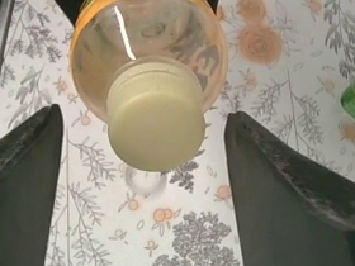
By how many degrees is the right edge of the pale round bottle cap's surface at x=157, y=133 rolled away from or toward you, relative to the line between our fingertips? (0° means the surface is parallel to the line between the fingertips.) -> 7° away.
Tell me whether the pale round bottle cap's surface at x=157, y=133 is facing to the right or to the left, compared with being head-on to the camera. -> Right.
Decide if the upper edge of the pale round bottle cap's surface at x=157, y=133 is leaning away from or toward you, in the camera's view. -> Toward.
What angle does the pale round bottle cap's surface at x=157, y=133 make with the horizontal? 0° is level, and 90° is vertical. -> 51°.
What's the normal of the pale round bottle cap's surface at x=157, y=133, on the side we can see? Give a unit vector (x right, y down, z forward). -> (0.17, 0.54, -0.82)
